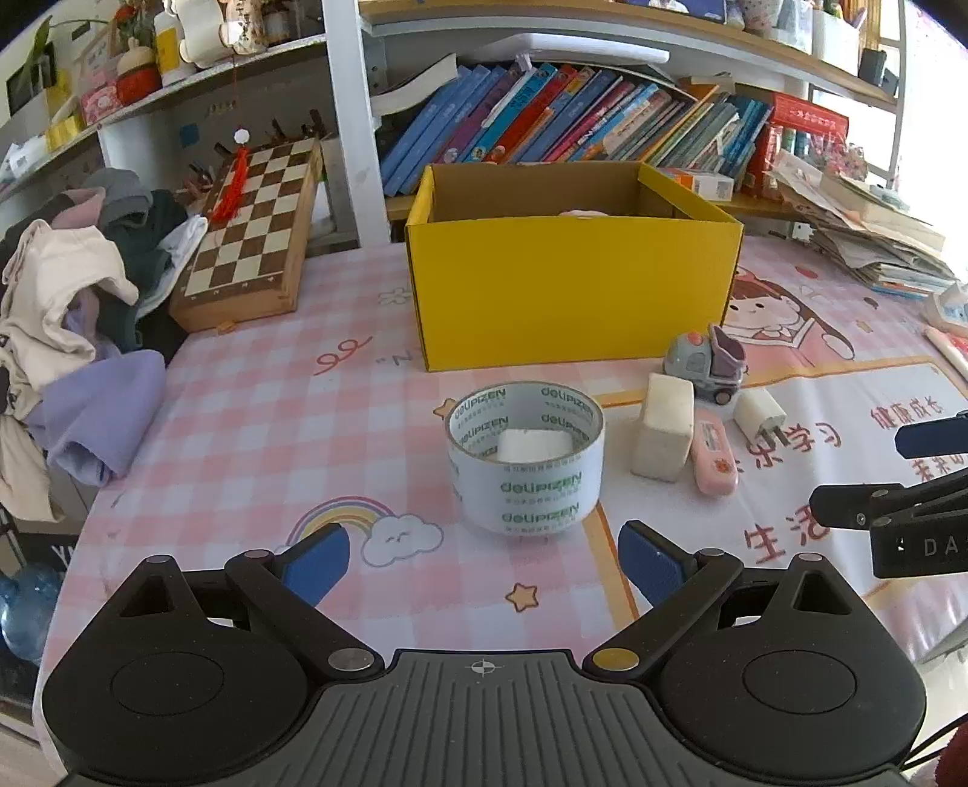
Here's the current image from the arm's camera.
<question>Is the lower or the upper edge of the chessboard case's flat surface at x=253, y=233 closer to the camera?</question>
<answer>The lower edge</answer>
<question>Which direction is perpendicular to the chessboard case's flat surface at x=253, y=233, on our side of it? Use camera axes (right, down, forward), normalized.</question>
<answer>(0.00, -0.41, -0.91)</answer>
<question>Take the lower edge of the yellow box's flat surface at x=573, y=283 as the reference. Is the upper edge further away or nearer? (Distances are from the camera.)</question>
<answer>Nearer</answer>
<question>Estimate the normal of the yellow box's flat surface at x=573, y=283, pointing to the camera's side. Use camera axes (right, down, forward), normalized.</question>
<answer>(0.05, 0.65, -0.75)</answer>
